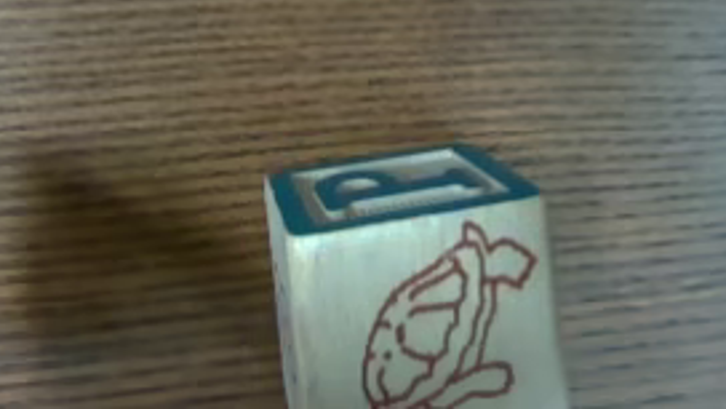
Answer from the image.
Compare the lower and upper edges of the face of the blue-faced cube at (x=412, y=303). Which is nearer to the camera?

the upper edge

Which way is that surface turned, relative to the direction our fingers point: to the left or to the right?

to the right

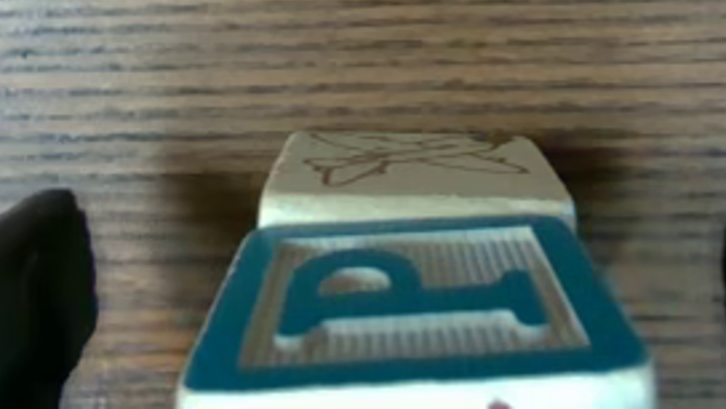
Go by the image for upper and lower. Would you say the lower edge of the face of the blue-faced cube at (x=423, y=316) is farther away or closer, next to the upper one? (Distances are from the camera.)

closer

